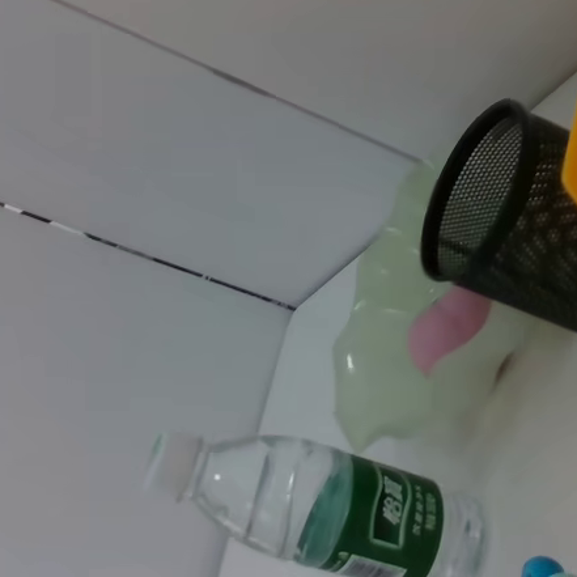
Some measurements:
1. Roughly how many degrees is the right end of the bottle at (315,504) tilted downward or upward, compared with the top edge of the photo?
downward by 15 degrees
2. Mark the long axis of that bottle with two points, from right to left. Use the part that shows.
(483,551) and (150,460)
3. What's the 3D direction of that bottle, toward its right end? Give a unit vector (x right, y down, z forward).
x=0.96, y=0.29, z=0.04
